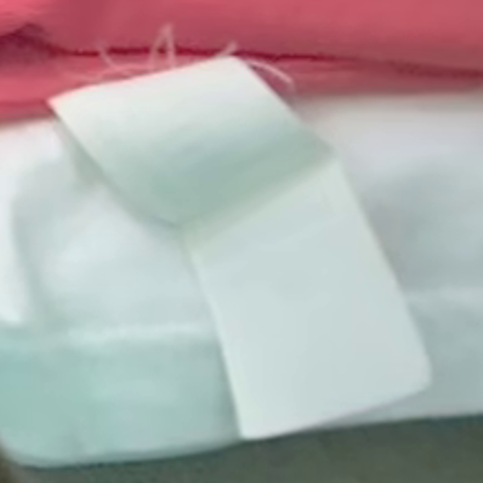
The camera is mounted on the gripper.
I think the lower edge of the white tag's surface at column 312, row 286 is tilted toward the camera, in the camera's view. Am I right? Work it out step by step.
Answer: Normal (right, down, forward): x=-0.55, y=-0.27, z=-0.79
Result: yes
